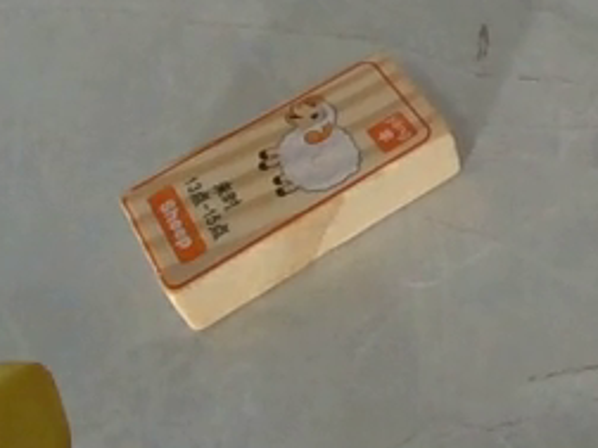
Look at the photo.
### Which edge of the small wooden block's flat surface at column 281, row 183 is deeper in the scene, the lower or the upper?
Upper

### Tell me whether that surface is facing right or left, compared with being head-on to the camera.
Left

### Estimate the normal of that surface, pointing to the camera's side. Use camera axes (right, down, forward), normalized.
(-0.24, -0.50, -0.83)

